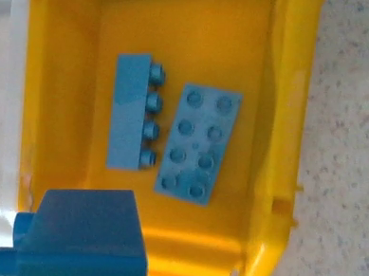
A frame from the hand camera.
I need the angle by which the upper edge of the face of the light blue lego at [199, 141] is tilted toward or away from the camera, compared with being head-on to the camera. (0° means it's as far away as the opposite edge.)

Away by 3 deg.

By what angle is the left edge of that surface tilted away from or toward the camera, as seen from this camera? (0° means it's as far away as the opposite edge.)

Away by 5 deg.

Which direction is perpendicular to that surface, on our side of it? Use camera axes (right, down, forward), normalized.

x=-0.13, y=-0.07, z=-0.99

